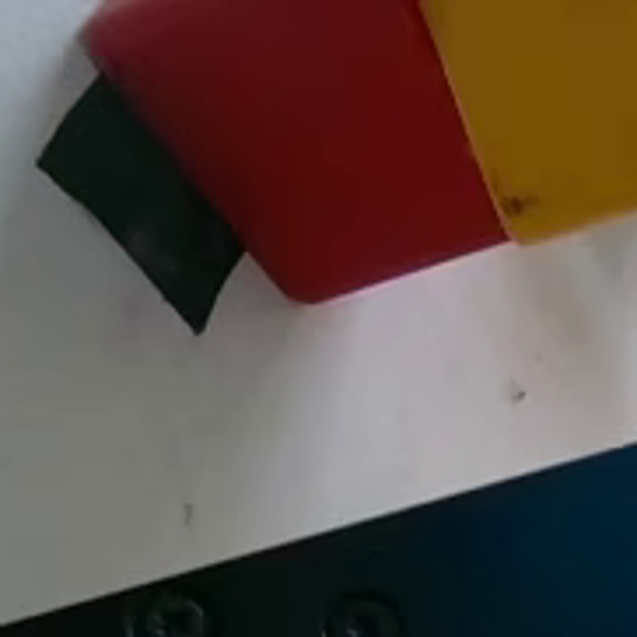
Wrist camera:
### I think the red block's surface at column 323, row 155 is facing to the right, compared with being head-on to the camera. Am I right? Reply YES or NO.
NO

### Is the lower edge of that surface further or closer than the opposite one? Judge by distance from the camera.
further

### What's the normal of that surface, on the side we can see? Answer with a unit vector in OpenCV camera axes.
(-0.36, 0.62, -0.70)

